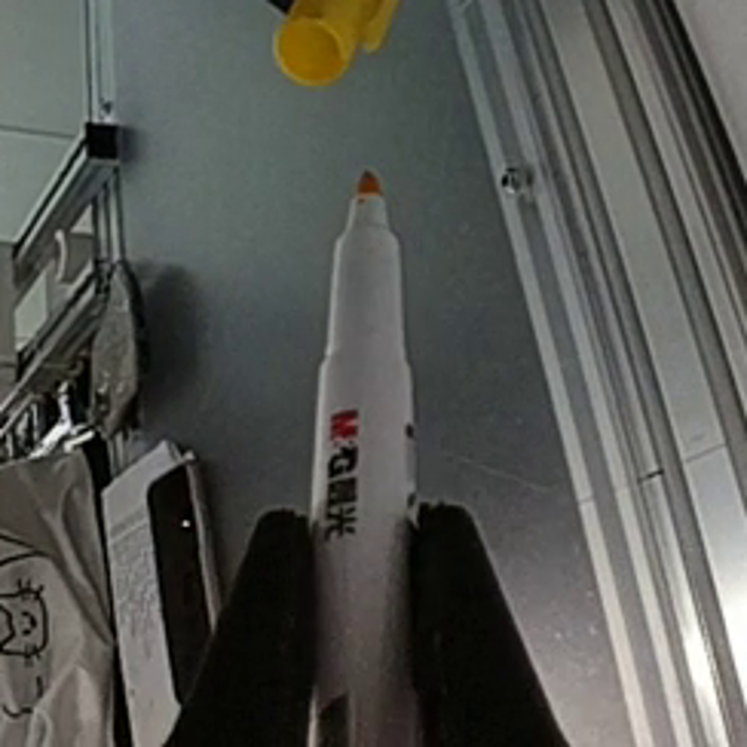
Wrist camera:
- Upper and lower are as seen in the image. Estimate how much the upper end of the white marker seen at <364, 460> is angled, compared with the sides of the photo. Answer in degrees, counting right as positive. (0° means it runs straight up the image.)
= 1
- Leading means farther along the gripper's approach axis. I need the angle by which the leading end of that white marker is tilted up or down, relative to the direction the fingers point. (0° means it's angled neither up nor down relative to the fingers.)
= 0°
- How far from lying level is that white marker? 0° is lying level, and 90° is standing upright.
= 23°
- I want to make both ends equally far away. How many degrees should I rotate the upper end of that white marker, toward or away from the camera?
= turn it 43° toward the camera
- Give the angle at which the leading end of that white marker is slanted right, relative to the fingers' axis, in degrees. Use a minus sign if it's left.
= 1
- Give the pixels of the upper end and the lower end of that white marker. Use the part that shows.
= <368, 176> and <359, 746>
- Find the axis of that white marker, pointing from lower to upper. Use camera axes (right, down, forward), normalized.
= x=0.00, y=-0.72, z=0.70
